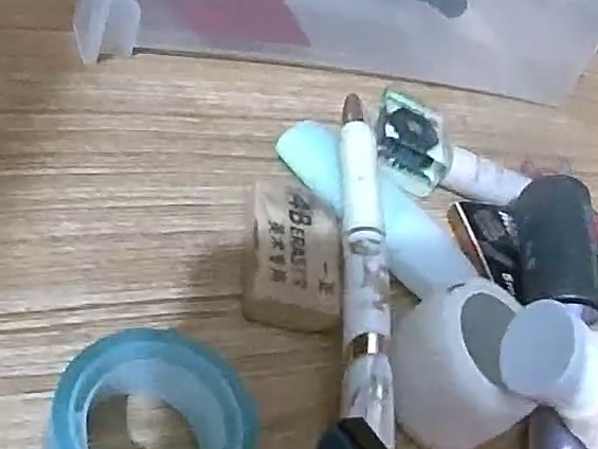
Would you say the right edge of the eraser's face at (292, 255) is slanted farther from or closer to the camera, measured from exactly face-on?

farther

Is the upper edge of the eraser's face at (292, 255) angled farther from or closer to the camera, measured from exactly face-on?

farther

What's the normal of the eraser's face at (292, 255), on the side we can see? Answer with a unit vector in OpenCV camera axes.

(0.38, -0.63, -0.67)

